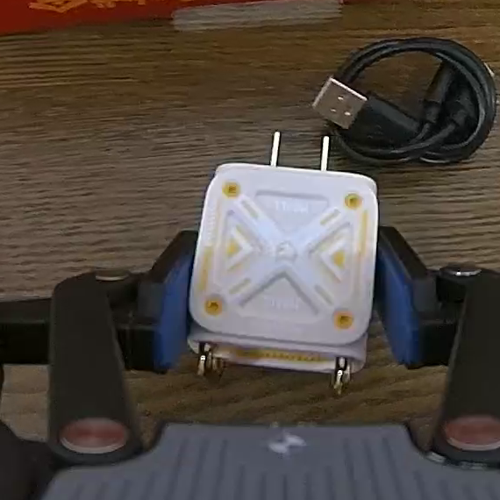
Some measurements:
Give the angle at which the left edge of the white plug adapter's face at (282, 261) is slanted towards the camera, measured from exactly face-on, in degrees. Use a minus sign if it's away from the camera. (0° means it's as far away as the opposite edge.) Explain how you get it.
Normal (right, down, forward): [-0.05, -0.28, -0.96]
Result: 0
